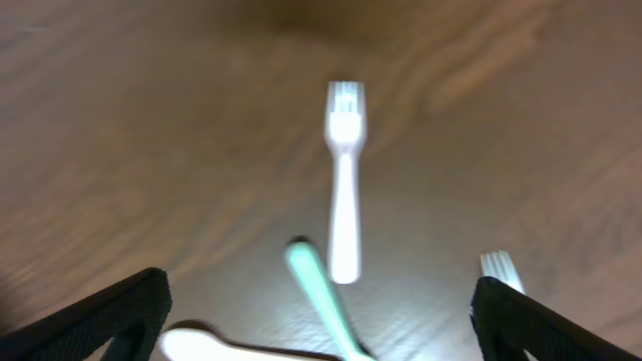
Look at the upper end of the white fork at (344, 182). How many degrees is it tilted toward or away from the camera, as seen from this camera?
toward the camera by 6°
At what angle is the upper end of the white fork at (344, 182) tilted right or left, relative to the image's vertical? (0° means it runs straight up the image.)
left by 1°
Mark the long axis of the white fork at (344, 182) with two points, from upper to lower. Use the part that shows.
(343, 81) and (345, 283)
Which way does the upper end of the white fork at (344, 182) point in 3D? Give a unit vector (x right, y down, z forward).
x=-0.02, y=-1.00, z=-0.09
